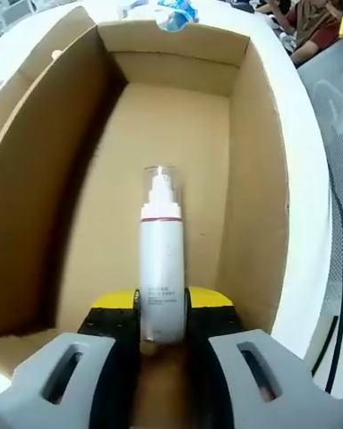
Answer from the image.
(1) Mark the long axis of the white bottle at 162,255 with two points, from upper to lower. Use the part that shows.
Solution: 159,166 and 163,343
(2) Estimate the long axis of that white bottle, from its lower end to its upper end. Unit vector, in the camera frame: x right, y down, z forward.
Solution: x=-0.04, y=-0.93, z=0.36
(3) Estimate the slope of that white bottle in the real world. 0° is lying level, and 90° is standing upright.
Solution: 10°
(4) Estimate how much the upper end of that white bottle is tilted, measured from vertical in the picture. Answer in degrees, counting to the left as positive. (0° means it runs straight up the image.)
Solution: 1
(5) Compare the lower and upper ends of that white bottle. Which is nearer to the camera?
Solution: lower
